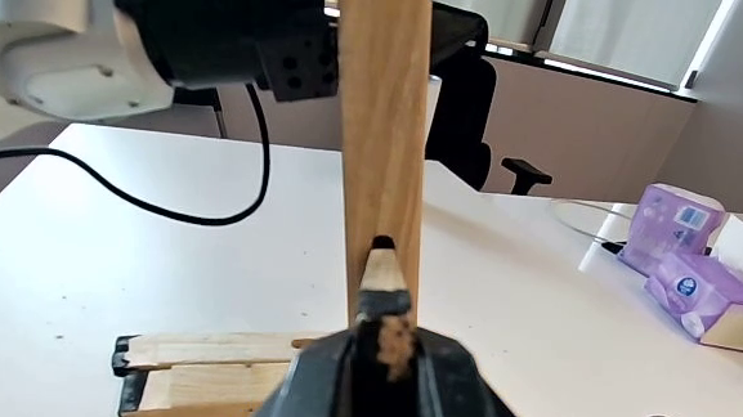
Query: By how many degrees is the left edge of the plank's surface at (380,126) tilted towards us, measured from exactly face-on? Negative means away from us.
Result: 6
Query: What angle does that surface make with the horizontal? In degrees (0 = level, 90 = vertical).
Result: 71°
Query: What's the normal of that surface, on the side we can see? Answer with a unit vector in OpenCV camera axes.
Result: [0.08, 0.02, -1.00]
